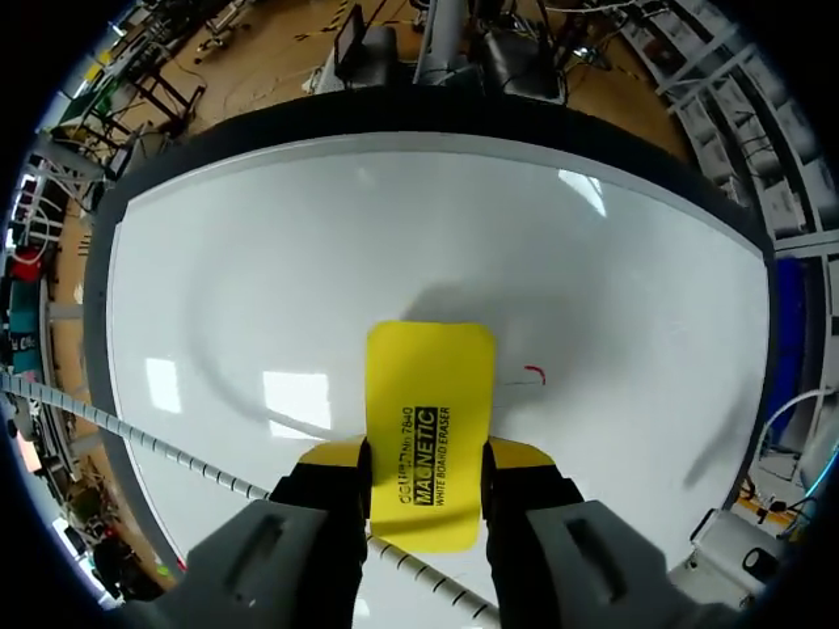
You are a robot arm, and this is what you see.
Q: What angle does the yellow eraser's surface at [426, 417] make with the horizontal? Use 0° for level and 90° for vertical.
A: 8 deg
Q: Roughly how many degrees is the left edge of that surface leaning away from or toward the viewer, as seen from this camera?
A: toward the viewer by 2 deg
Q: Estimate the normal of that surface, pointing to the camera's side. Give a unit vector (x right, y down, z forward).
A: x=0.00, y=-0.14, z=-0.99
